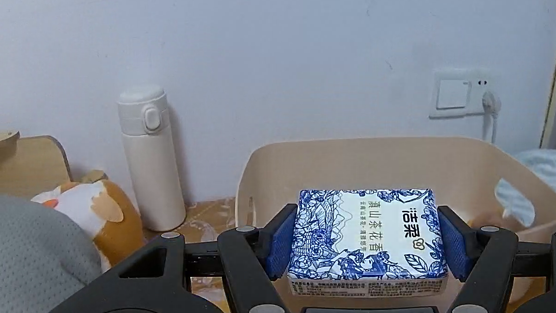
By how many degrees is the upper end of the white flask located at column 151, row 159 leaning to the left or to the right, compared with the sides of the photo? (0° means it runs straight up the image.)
11 degrees left
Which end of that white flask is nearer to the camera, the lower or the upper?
upper
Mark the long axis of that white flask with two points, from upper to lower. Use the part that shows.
column 141, row 86 and column 168, row 230
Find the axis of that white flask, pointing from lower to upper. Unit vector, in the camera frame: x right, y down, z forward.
[-0.02, -0.89, -0.45]
